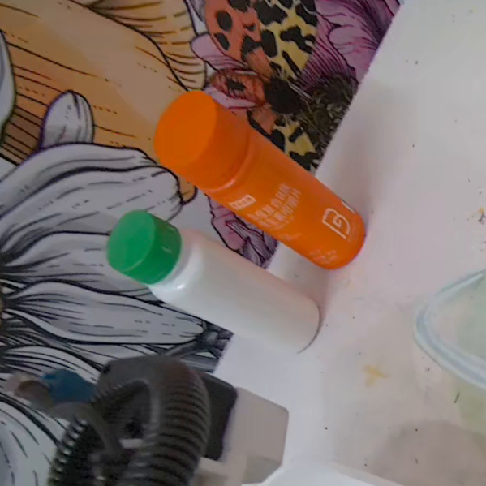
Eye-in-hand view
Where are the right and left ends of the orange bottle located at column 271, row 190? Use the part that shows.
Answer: column 357, row 252 and column 162, row 114
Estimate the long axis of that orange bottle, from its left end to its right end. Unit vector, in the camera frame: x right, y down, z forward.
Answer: x=0.75, y=0.44, z=0.49
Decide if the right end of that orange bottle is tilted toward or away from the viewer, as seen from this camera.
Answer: away from the viewer
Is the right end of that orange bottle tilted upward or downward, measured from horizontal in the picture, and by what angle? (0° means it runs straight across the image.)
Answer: downward by 35°
